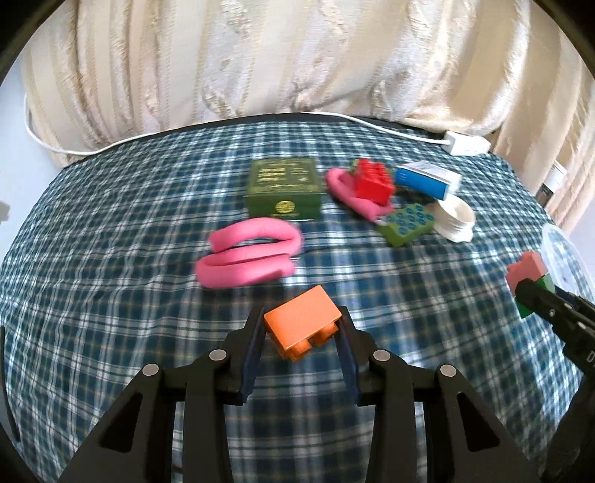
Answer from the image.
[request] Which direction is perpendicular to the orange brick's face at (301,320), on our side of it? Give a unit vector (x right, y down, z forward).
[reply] (0.05, -0.64, -0.76)
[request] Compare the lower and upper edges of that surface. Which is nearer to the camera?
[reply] the lower edge
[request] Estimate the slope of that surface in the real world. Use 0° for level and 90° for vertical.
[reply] 1 degree
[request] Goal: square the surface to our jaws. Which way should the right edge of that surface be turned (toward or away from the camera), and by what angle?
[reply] turn it 2 degrees toward the camera
